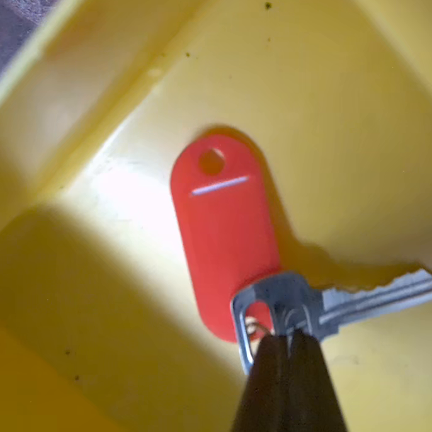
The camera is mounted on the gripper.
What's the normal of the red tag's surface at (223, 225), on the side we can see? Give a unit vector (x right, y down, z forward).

(-0.19, 0.38, -0.91)

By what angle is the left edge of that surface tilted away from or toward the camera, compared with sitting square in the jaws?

Away by 2°.

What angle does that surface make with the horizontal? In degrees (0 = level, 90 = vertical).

5°.

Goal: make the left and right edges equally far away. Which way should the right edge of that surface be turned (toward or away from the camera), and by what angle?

Turn it away from the camera by 11°.

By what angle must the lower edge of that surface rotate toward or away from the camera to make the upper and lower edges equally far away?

Turn it toward the camera by 24°.

